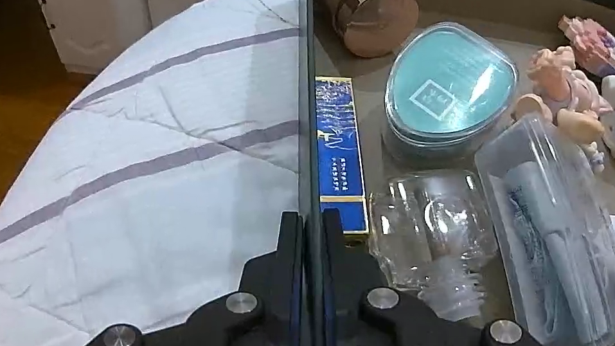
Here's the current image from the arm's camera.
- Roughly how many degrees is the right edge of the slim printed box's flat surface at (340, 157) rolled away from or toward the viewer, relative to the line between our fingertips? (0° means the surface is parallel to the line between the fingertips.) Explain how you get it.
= Normal (right, down, forward): [0.08, -0.53, -0.85]
Line between the fingertips: [1.00, 0.00, 0.02]
Result: Away from the viewer by 4 deg.
